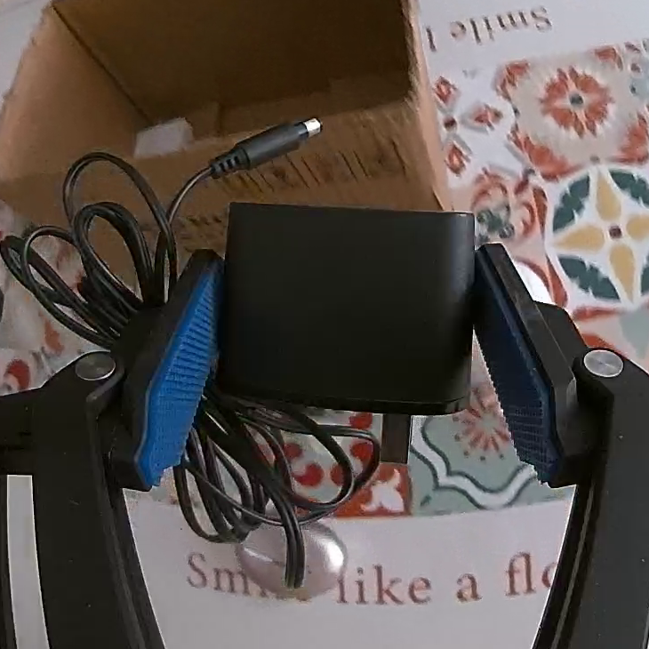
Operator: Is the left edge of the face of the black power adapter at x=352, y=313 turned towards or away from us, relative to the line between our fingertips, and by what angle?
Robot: 7° away from us.
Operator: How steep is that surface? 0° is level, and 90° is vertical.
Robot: 20°.
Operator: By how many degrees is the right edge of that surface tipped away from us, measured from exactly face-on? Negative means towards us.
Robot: -7
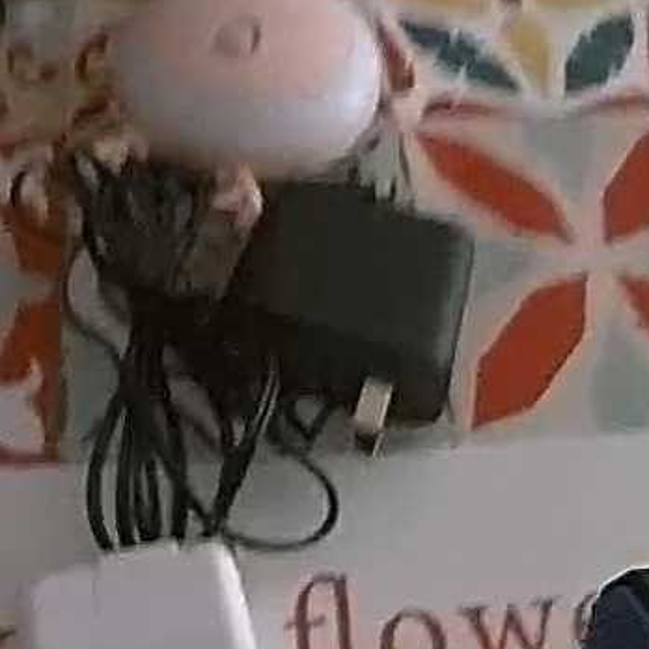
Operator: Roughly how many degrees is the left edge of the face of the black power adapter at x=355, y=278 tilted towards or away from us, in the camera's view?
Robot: 8° towards us.
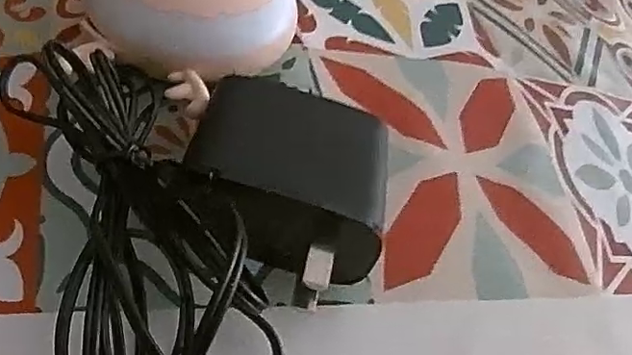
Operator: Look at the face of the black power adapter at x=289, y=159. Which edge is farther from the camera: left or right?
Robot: The right edge.
